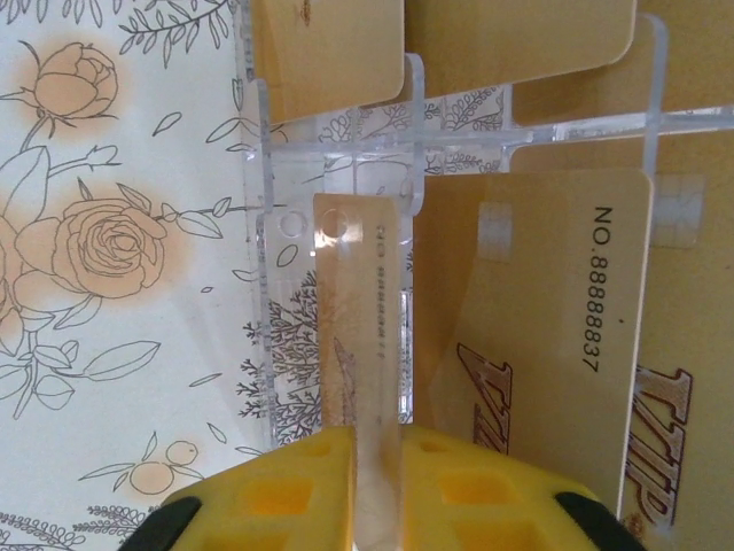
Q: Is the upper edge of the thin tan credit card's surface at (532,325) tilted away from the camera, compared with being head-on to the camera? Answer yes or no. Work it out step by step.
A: Normal (right, down, forward): (-0.86, 0.11, -0.49)
Result: no
